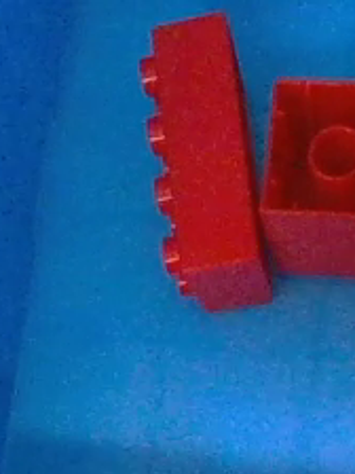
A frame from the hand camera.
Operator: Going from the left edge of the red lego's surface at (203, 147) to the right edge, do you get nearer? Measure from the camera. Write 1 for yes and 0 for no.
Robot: 1
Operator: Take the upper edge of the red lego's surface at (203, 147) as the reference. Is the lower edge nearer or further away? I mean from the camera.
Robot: Nearer.
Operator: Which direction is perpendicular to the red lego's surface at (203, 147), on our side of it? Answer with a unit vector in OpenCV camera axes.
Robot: [-0.26, -0.33, -0.91]
